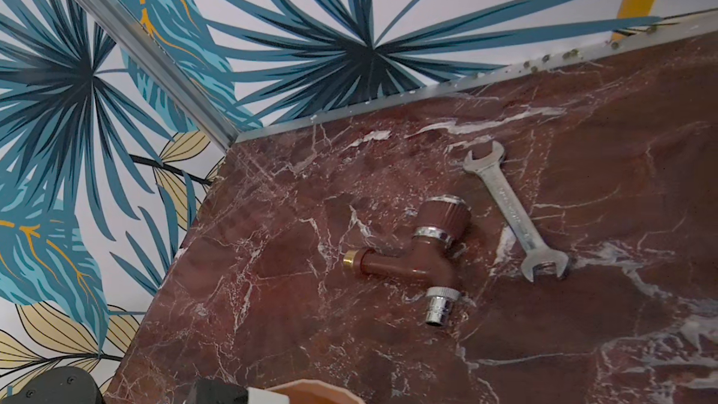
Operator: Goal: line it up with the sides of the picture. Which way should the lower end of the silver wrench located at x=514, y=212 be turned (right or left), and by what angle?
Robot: turn it left by 30 deg
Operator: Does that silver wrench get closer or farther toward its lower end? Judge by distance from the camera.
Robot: closer
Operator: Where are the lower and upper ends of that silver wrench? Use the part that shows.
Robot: x=554, y=281 and x=477, y=147
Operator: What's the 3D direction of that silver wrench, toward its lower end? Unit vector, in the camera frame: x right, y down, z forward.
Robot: x=0.24, y=0.66, z=-0.71
